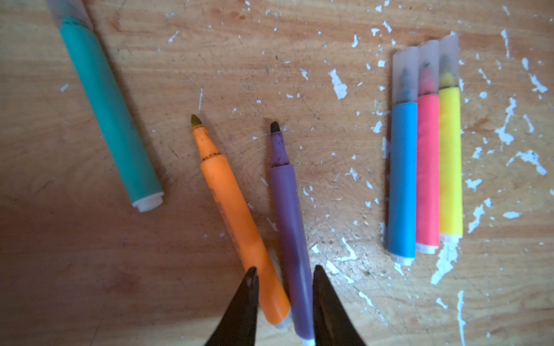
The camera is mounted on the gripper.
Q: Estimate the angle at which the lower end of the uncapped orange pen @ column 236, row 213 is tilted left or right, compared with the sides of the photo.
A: 24° right
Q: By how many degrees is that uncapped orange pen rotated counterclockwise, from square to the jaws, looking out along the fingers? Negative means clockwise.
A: 28
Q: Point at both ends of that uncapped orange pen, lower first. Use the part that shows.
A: column 285, row 320 and column 191, row 115
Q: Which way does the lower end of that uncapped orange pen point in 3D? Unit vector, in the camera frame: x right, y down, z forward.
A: [0.44, 0.90, 0.02]
